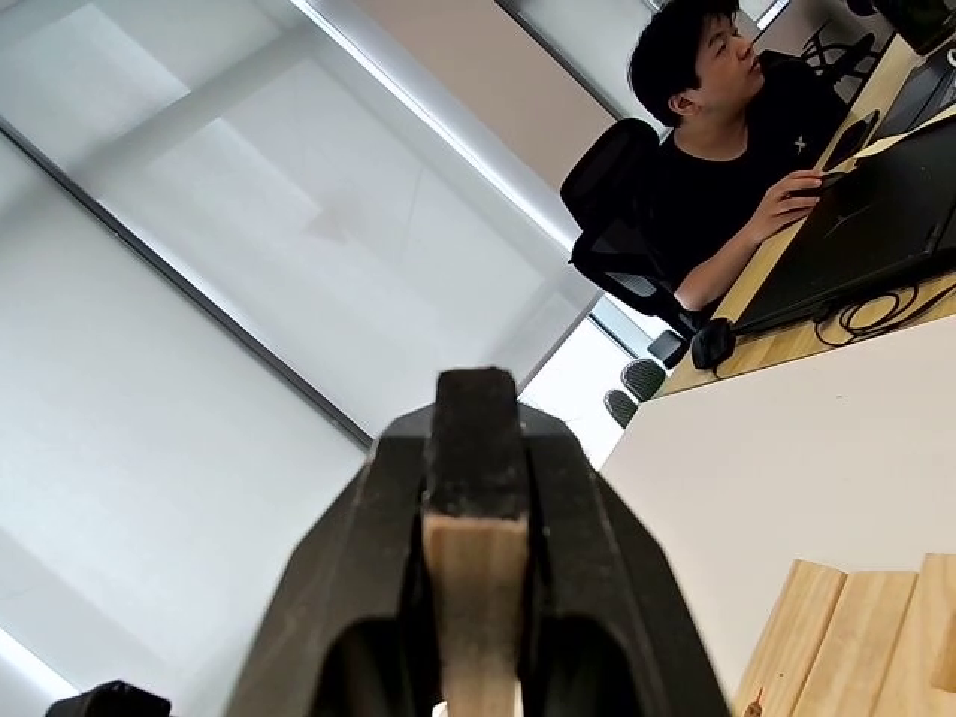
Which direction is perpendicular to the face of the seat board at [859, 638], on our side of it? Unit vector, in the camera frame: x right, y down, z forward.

(-0.79, -0.61, 0.03)

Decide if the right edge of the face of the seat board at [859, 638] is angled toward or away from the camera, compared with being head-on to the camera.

toward

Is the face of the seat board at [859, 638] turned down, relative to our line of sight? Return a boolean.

false

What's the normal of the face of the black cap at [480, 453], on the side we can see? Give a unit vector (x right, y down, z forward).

(-0.02, -0.83, -0.56)

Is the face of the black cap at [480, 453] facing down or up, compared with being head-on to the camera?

up

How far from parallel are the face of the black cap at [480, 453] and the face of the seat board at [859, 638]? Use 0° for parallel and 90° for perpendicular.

60°

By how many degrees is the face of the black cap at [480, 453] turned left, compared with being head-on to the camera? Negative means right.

1

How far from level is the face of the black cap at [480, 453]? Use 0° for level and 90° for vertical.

54°

